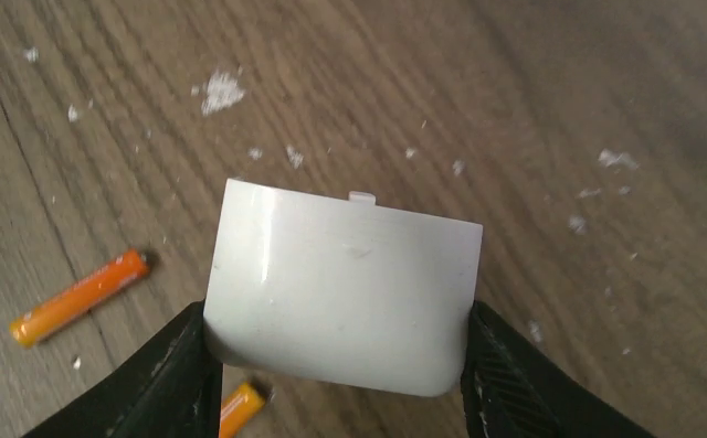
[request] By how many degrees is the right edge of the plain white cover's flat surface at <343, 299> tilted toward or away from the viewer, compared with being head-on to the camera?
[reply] away from the viewer by 4 degrees
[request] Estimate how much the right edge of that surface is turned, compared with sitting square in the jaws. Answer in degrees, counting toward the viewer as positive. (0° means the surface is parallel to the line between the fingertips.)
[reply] -6
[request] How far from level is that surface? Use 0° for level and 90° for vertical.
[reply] 16 degrees
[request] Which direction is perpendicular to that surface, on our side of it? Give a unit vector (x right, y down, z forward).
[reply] (0.09, 0.02, -1.00)
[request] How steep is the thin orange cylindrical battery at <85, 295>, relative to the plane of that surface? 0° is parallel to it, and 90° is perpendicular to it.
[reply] 14 degrees
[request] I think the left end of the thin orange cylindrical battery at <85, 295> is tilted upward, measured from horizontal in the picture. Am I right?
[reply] no
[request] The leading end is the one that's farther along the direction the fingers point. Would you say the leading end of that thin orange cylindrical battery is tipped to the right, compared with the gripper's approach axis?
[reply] yes
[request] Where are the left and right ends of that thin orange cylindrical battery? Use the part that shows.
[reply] <15, 339> and <143, 257>
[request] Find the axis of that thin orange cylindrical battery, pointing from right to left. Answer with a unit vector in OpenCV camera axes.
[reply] (-0.77, 0.56, -0.30)
